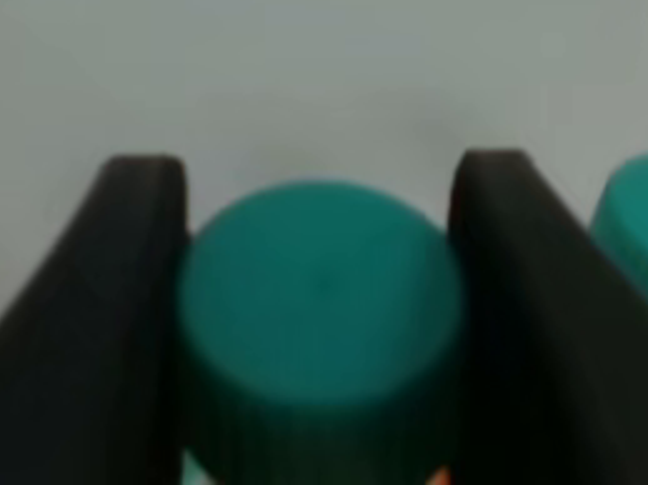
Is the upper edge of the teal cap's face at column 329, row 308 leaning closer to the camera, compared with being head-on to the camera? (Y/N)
N
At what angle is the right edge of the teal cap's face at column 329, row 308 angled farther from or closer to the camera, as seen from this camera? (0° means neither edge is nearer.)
4° farther.
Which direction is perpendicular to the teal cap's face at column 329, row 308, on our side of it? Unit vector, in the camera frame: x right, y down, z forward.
(0.05, -0.71, -0.70)
